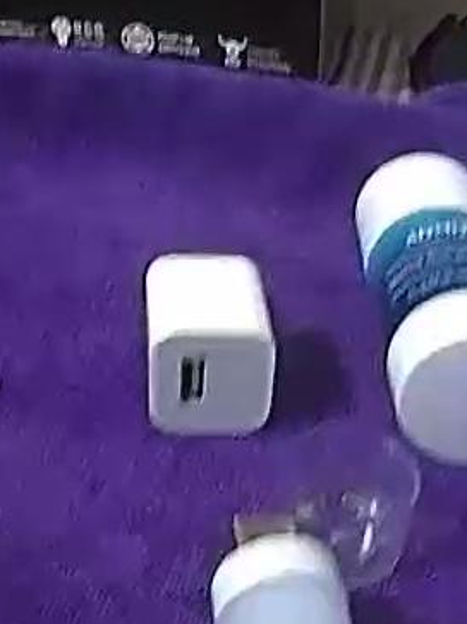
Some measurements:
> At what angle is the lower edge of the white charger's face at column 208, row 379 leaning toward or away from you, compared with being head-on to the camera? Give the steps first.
Normal (right, down, forward): [0.06, 0.53, -0.84]
Result: Away by 36 degrees
